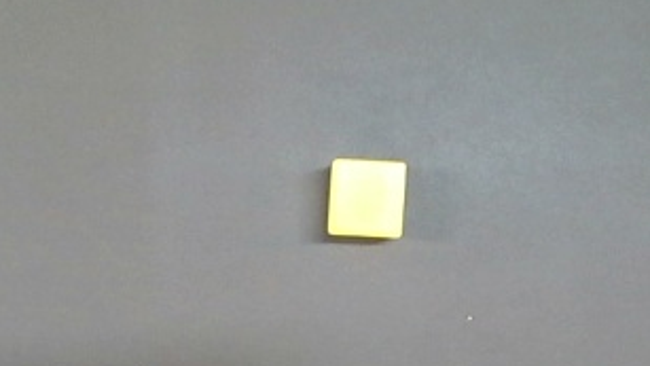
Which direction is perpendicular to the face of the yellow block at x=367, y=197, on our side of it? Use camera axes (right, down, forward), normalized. (0.00, -0.07, -1.00)
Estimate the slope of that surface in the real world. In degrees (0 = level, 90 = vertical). 1 degree
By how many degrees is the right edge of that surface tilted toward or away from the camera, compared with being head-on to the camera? 3 degrees away from the camera
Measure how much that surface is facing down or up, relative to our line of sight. 3 degrees up
